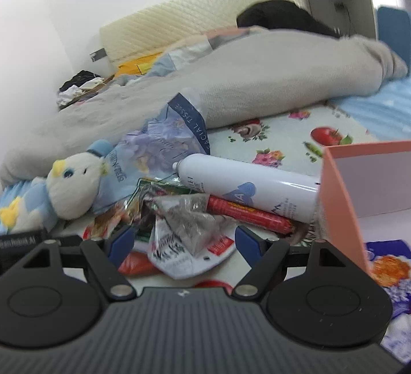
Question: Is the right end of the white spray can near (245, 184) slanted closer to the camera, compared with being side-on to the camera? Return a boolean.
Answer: true

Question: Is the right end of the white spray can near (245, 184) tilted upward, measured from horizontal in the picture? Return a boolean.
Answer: false

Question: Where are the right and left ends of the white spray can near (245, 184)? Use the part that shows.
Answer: (316, 204) and (173, 164)

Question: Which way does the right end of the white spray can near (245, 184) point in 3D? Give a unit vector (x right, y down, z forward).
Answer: x=0.81, y=0.26, z=-0.53

